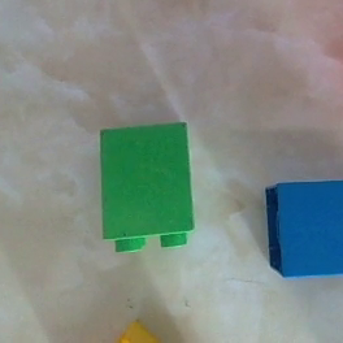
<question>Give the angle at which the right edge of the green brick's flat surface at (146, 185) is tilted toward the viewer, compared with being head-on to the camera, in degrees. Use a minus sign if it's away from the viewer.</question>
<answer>6</answer>
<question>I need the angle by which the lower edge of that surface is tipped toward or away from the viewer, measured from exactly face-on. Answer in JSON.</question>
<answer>{"direction": "toward", "degrees": 2}</answer>
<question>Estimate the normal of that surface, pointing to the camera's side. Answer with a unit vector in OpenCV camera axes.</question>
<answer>[-0.06, -0.06, -1.00]</answer>
